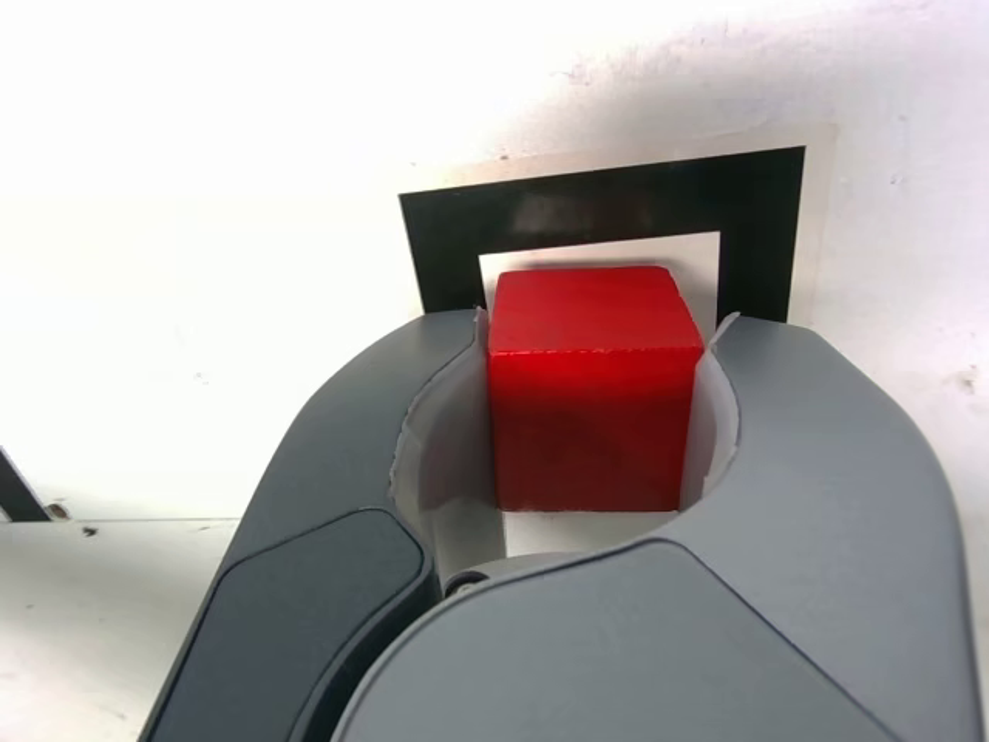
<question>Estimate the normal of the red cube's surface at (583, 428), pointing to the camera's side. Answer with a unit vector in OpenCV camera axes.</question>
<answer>(-0.10, 0.44, -0.89)</answer>
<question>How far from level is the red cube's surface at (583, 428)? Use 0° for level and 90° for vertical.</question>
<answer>5°</answer>
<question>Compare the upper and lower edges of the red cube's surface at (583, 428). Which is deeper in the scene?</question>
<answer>the lower edge</answer>
